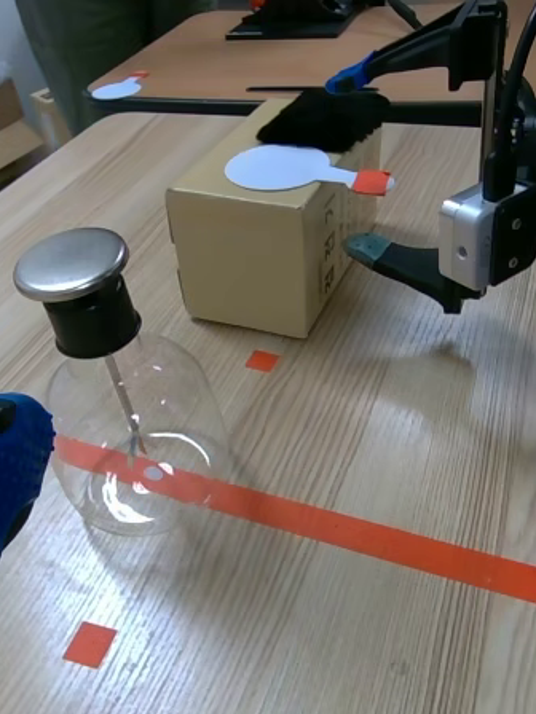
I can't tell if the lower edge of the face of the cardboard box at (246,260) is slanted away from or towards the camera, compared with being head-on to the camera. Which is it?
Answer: Away.
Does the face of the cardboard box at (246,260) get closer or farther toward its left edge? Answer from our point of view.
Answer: Farther.
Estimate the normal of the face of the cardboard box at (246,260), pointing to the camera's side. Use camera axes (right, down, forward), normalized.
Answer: [-0.40, 0.59, -0.70]
